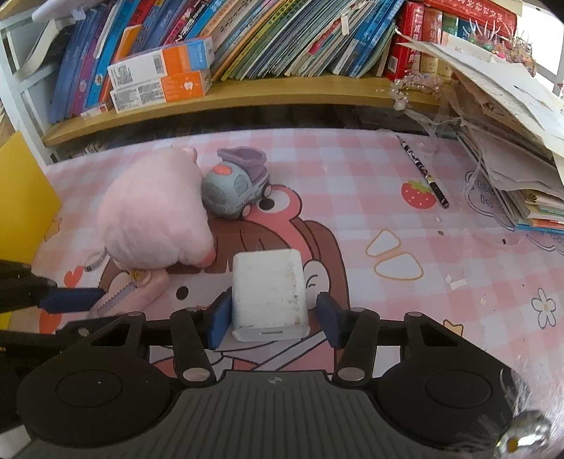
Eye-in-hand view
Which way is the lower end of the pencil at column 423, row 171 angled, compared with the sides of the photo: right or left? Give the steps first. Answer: Ends: lower column 447, row 208; upper column 397, row 135
Result: Right.
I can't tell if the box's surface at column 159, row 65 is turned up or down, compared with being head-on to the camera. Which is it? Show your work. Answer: Normal (right, down, forward): x=0.03, y=0.74, z=-0.67
Result: Down.
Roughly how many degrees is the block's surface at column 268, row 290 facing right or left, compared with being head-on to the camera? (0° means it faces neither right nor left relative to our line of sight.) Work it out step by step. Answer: Normal (right, down, forward): x=-0.04, y=-0.62, z=-0.78
Result: 5° left.
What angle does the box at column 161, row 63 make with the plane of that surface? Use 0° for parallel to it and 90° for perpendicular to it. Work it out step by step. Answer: Ends: left column 109, row 79; right column 213, row 51
Axis, right to left (right, down, forward): x=-1.00, y=0.05, z=0.01
Other normal: x=-0.04, y=-0.62, z=-0.78
Result: 0°.
